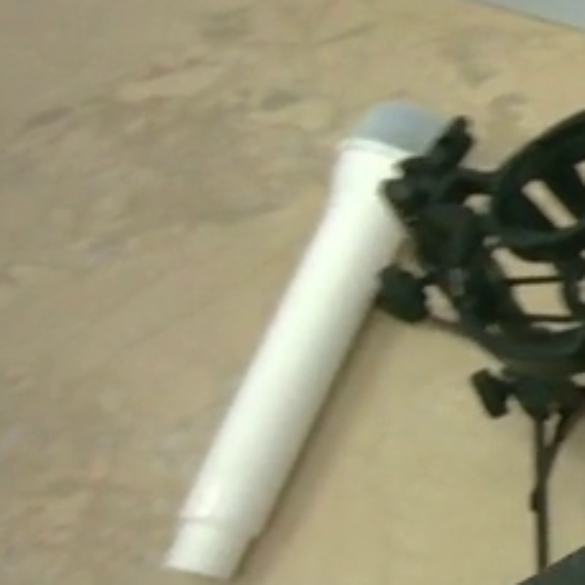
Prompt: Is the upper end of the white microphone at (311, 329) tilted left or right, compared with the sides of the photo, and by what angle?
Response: Right by 23 degrees

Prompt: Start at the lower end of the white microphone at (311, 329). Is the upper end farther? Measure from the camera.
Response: Yes

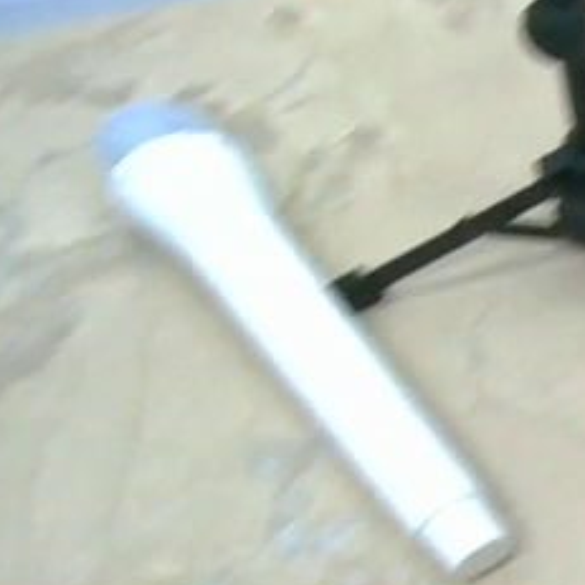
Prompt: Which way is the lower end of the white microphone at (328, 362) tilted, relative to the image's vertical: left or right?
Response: Right

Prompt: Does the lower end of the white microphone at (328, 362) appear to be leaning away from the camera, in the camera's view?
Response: No

